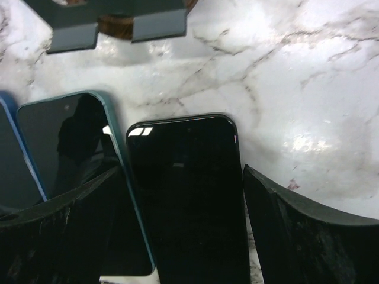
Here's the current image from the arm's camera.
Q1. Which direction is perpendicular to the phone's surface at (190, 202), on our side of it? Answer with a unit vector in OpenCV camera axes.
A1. (-0.16, 0.29, -0.94)

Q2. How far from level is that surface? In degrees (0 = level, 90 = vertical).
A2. 2°.

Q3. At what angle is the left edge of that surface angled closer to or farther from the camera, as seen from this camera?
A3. Farther from the camera by 10°.

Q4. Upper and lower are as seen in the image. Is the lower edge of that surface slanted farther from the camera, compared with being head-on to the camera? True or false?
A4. True.

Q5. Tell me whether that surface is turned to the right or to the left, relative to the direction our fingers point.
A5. To the left.

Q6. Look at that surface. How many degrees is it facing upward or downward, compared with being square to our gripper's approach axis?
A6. Upward by 33°.

